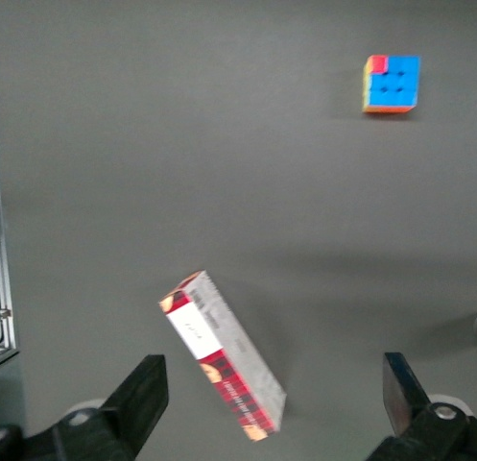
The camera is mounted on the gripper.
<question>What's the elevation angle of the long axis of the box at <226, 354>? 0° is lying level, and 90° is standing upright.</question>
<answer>1 degree</answer>
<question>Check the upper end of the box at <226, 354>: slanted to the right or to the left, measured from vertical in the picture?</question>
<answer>to the left</answer>
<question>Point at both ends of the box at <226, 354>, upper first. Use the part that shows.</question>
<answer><177, 283> and <278, 430></answer>
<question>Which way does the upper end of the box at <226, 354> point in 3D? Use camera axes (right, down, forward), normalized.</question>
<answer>(-0.53, -0.85, -0.06)</answer>
